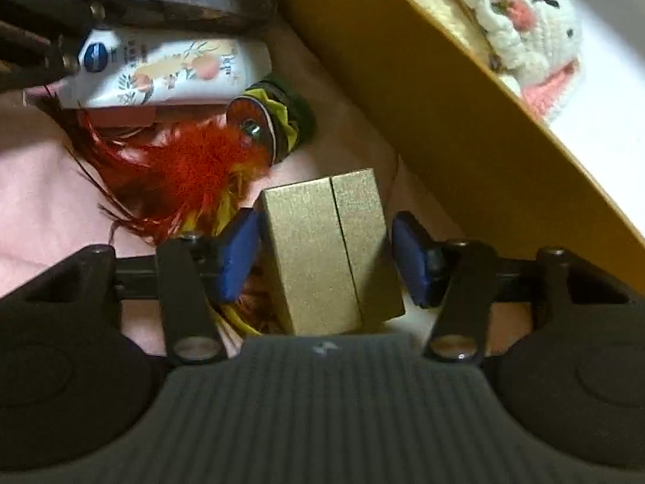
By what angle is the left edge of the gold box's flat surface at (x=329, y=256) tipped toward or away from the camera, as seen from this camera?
10° toward
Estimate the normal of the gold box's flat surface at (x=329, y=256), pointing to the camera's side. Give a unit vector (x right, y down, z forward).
(0.16, -0.04, -0.99)
